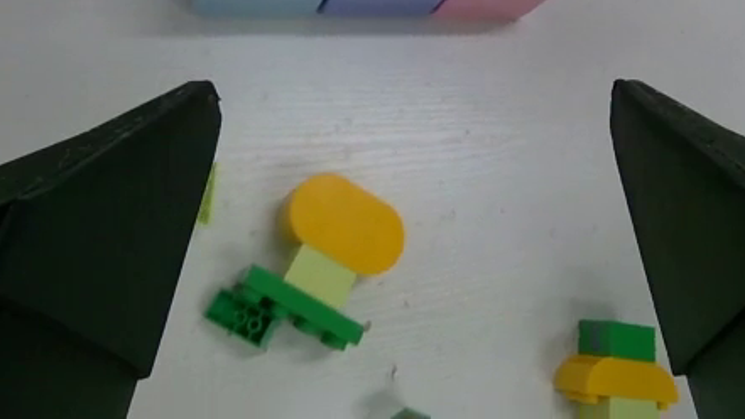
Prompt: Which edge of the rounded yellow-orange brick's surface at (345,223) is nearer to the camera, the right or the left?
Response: left

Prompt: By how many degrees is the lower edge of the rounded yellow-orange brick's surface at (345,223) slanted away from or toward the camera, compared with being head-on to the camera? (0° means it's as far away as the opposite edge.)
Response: 6° toward

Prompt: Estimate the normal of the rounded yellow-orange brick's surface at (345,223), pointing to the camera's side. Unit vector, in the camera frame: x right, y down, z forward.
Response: x=0.30, y=-0.12, z=-0.95

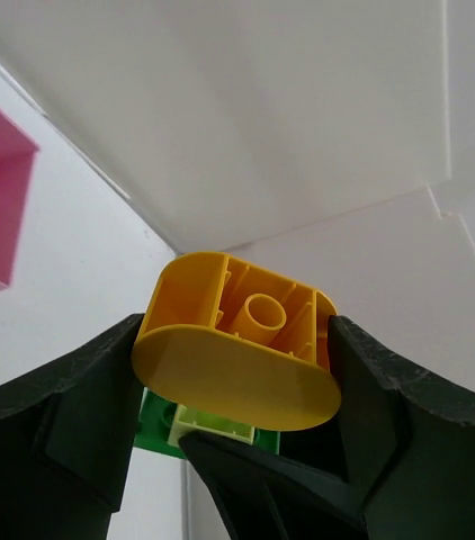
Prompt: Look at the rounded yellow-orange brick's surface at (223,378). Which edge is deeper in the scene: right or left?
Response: left

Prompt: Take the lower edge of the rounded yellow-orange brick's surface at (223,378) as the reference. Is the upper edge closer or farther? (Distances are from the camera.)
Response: closer

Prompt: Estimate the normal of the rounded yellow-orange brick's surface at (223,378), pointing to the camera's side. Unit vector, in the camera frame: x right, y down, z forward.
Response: x=-0.11, y=0.60, z=-0.79

